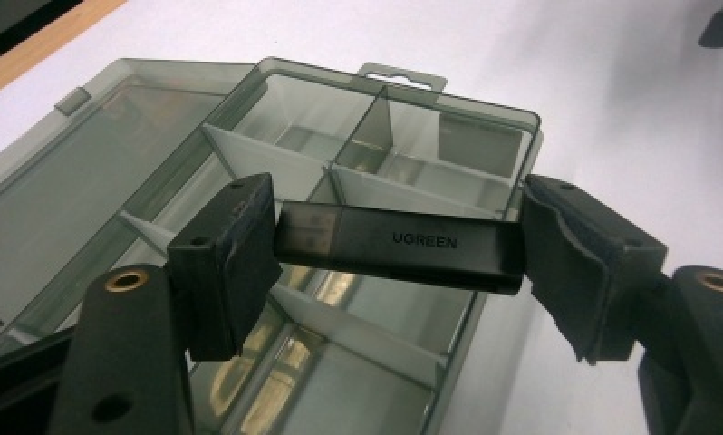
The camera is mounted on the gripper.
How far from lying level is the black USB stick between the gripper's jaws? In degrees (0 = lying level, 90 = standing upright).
2 degrees
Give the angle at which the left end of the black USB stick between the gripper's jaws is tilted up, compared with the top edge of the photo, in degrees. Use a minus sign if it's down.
7
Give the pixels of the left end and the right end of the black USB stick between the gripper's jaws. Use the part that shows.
(276, 229) and (524, 261)
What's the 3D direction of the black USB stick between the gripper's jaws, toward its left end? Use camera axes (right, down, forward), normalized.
[-0.97, -0.12, 0.20]
